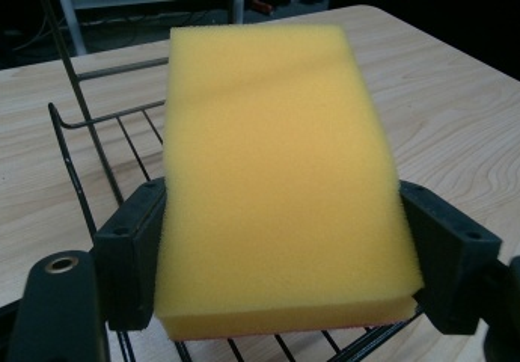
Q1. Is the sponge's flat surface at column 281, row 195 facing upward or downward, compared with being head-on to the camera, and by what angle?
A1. upward by 27 degrees

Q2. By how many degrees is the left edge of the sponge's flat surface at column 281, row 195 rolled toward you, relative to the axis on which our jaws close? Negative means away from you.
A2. -1

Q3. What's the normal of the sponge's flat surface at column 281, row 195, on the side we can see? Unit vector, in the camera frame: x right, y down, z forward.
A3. [0.02, -0.49, -0.87]

